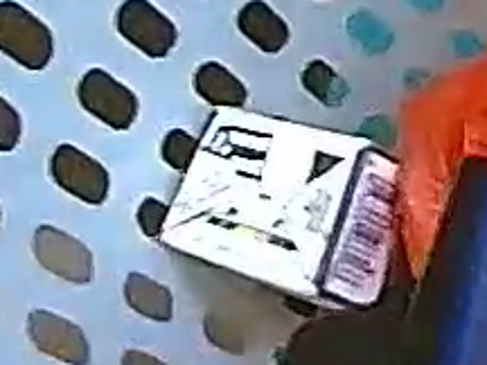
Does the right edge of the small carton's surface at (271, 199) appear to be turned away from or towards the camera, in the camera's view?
Towards the camera

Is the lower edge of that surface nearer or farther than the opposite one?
Nearer

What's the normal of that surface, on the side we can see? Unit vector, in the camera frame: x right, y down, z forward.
x=-0.63, y=-0.35, z=-0.69

